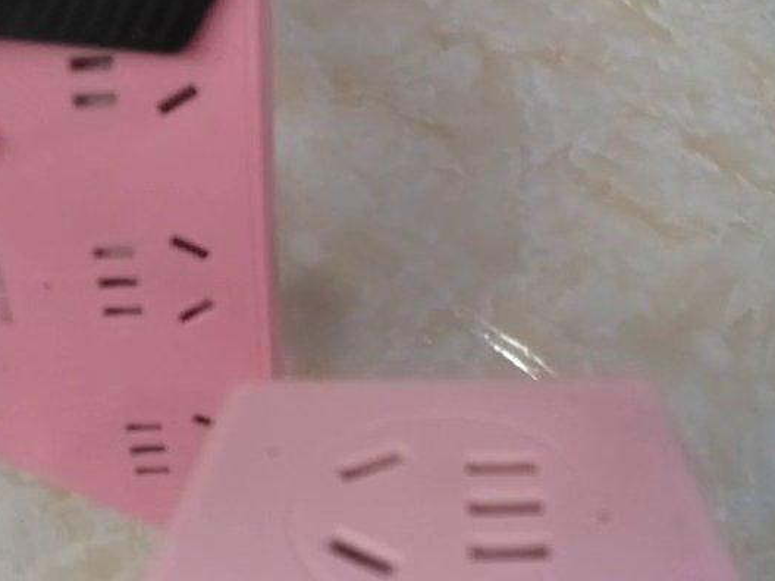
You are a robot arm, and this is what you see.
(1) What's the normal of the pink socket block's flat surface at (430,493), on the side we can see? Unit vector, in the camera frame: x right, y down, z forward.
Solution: (-0.04, -0.87, -0.49)
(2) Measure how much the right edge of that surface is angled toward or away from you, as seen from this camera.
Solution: 1 deg toward
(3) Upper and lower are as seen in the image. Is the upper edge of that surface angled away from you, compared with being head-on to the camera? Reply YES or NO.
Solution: YES
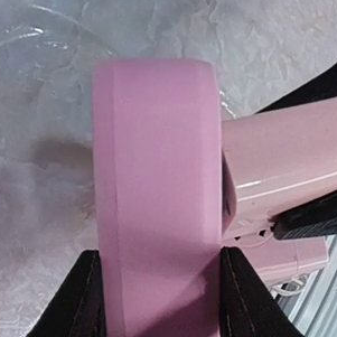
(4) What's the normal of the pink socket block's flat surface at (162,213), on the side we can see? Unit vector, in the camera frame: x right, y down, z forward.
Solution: (0.06, 0.21, -0.98)
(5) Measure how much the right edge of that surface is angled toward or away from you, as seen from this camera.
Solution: 3 deg away
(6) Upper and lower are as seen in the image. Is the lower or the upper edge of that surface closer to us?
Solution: upper
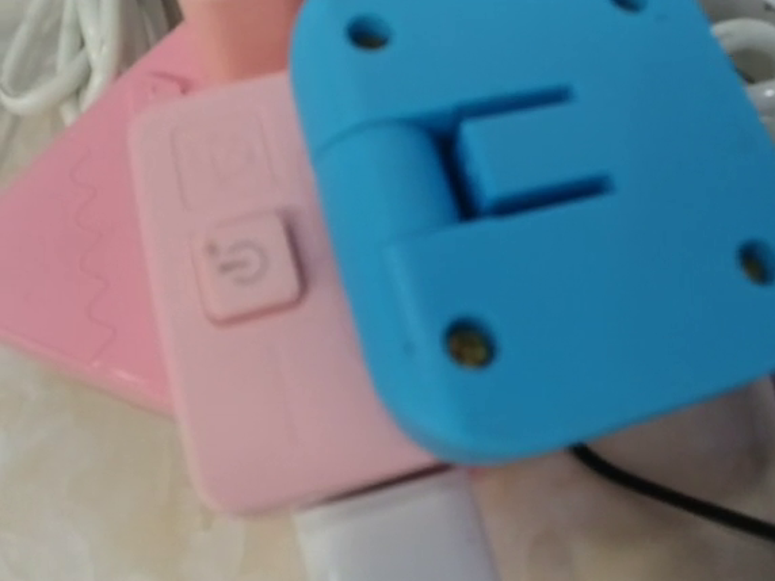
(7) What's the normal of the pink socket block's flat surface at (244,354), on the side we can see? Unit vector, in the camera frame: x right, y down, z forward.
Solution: (-0.02, -0.31, -0.95)
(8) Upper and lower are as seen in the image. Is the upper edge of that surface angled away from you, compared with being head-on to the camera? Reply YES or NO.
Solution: YES
